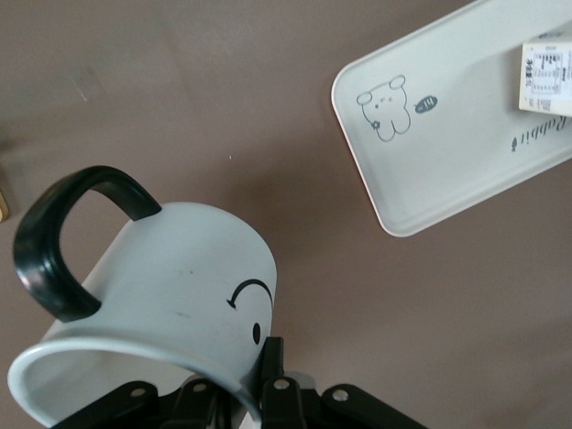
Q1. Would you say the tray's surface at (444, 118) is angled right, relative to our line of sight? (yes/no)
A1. yes

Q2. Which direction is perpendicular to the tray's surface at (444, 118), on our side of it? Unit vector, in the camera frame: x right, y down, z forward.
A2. x=0.12, y=0.28, z=-0.95

